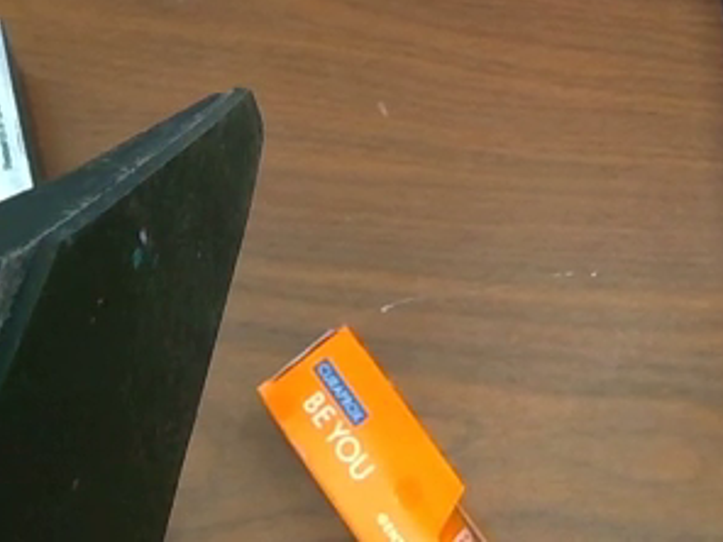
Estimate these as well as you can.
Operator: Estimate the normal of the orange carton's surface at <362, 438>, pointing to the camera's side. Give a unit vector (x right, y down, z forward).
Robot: (0.06, -0.26, -0.96)
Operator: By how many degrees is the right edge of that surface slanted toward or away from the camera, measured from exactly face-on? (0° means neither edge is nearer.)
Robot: 4° away from the camera
